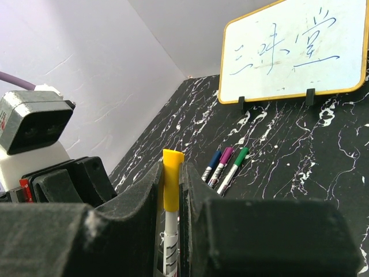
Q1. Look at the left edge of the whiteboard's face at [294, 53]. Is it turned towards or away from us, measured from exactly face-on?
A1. away

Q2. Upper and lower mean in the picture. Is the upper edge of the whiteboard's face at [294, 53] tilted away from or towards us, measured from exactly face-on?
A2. away

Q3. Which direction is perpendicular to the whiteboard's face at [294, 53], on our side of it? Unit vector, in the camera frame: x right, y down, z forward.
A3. x=-0.74, y=-0.12, z=-0.67

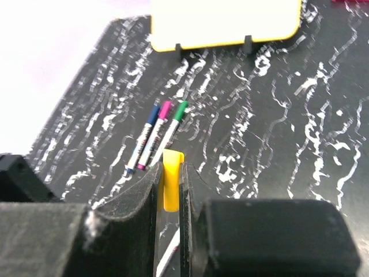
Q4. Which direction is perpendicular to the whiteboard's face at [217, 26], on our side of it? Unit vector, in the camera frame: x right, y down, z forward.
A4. x=-0.54, y=0.06, z=-0.84

